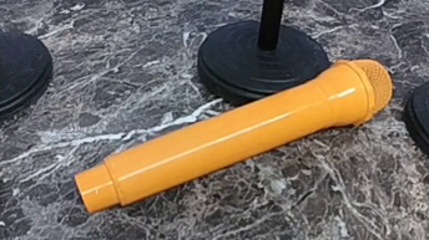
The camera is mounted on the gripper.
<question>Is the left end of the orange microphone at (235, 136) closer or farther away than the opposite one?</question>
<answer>Closer.</answer>
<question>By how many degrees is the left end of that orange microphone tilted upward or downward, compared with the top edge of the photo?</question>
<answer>21° down.</answer>
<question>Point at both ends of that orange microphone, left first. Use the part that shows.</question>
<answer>(81, 196) and (390, 77)</answer>
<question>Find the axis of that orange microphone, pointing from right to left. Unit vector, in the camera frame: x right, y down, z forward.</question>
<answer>[-0.90, 0.33, -0.29]</answer>
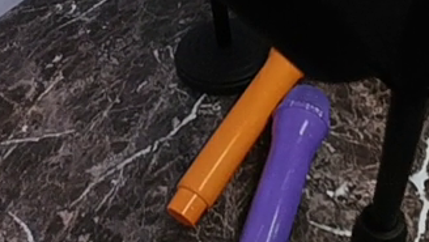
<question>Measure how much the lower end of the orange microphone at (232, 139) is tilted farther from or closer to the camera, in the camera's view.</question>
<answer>27° closer.</answer>
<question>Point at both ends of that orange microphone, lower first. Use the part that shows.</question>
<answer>(177, 220) and (288, 59)</answer>
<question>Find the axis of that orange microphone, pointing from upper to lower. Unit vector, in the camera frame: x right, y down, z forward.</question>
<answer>[-0.54, 0.72, -0.43]</answer>
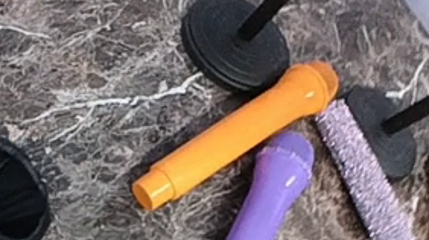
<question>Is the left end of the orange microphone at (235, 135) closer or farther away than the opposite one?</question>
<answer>Closer.</answer>
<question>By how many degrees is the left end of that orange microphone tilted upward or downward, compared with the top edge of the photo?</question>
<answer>33° down.</answer>
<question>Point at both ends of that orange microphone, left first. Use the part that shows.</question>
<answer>(137, 200) and (335, 72)</answer>
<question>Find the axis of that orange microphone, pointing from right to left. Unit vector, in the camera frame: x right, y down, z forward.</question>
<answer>[-0.70, 0.44, -0.56]</answer>
